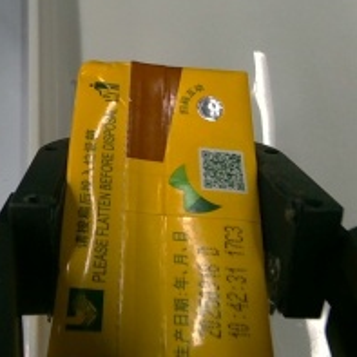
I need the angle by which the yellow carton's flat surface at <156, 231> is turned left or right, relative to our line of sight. Right by 8 degrees
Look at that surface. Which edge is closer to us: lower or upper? Lower
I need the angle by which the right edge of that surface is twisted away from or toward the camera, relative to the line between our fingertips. Away by 2 degrees
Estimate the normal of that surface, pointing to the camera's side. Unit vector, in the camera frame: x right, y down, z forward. (0.20, -0.27, -0.94)
